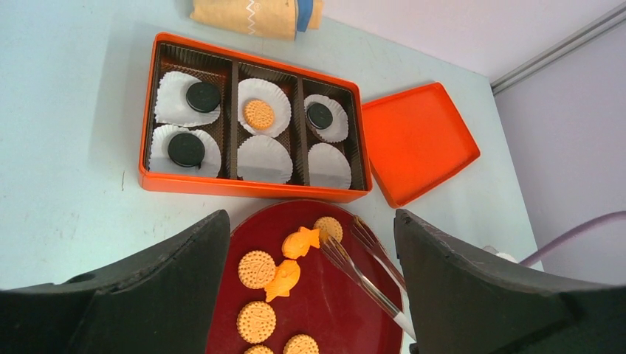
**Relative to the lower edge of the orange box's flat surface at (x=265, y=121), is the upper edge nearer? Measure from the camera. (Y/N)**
N

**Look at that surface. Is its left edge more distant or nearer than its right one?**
Nearer

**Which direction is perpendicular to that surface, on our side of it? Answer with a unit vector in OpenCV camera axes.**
[0.43, -0.30, -0.85]

